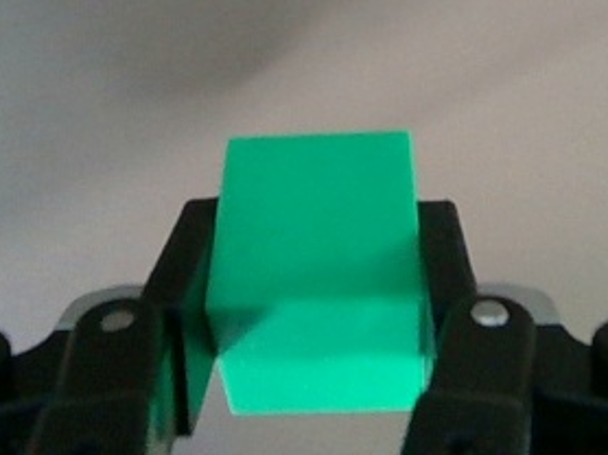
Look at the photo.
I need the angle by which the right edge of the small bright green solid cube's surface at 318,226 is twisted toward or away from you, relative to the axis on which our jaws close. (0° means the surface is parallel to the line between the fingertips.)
away by 2 deg

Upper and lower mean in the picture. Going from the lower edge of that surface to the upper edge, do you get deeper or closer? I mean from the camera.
deeper

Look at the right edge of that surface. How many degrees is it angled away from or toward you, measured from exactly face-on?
toward by 1 deg

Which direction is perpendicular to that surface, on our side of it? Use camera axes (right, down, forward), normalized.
(-0.02, -0.63, -0.78)

